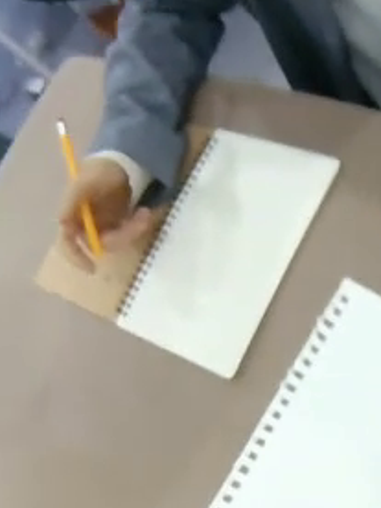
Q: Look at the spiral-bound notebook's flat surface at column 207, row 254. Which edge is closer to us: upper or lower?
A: the lower edge
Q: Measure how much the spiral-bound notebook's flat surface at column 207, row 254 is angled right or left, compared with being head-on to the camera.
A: left by 33 deg
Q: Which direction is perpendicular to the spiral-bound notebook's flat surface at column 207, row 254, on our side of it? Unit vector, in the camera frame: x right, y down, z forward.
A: x=-0.53, y=-0.36, z=-0.77
